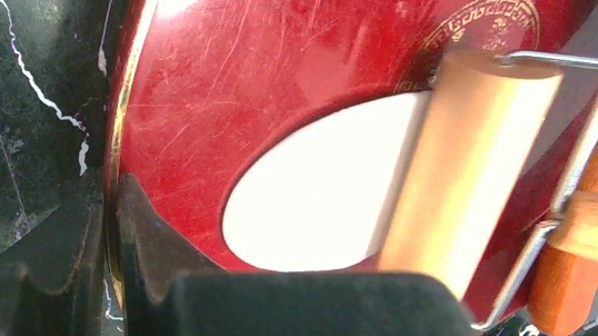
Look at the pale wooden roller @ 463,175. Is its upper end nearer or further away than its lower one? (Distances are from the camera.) nearer
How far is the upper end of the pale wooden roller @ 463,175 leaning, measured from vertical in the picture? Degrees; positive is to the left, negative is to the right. -23
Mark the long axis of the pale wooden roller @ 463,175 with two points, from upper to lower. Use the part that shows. 511,57 and 416,286
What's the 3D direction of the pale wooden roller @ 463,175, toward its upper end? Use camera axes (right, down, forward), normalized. (0.18, -0.83, -0.52)
